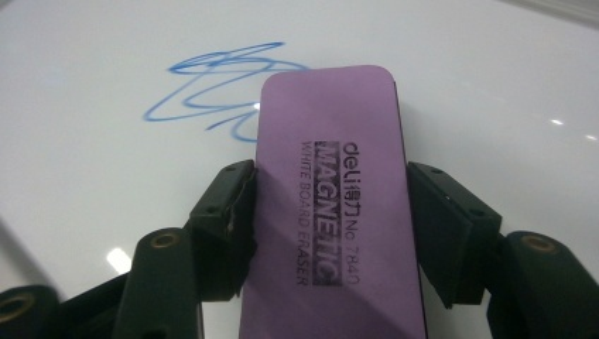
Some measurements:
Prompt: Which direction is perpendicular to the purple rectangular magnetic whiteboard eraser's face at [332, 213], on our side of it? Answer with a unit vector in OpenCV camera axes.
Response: (-0.09, -0.34, -0.94)

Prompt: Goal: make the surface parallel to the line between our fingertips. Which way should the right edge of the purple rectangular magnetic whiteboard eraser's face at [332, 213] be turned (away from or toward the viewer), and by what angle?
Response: turn it away from the viewer by 6°

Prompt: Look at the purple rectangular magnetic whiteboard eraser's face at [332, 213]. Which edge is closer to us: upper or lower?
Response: the lower edge

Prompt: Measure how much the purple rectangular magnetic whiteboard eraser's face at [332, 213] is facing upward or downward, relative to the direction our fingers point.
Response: upward by 38°

